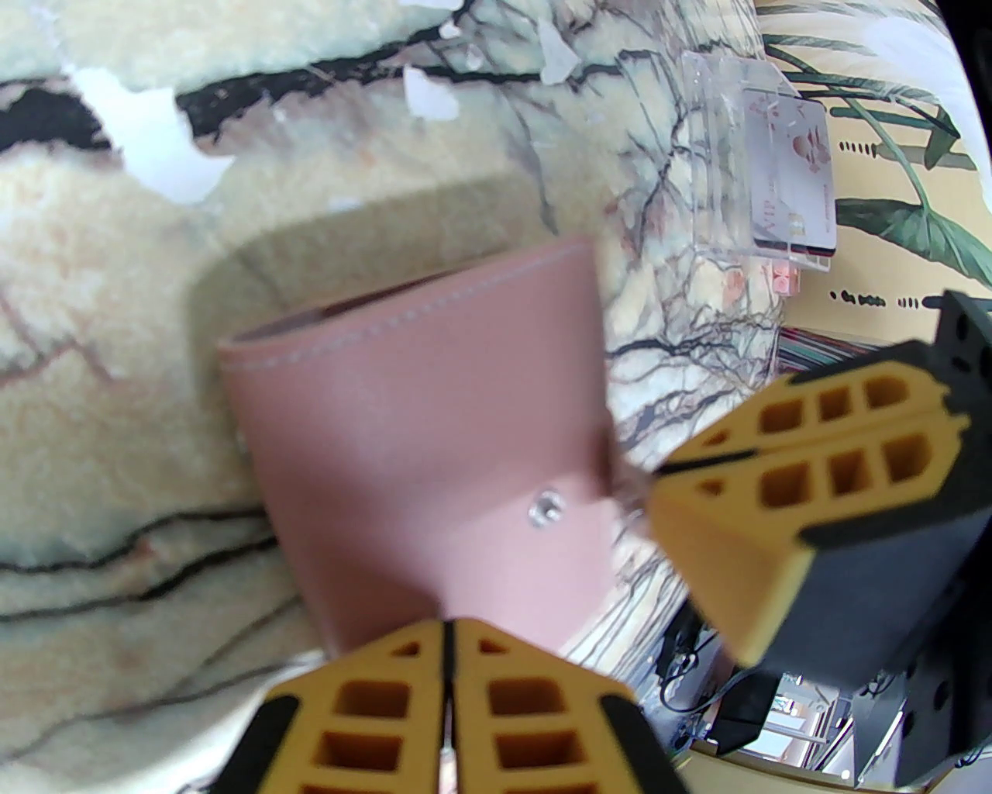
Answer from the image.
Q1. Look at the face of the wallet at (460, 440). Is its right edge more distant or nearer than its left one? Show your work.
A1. Normal (right, down, forward): x=0.72, y=0.22, z=-0.66
Result: More distant.

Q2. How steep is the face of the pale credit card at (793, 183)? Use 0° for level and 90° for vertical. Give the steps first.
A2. Normal (right, down, forward): x=-0.26, y=0.24, z=-0.93
Up: x=0.77, y=0.16, z=-0.62
Result: 66 degrees.

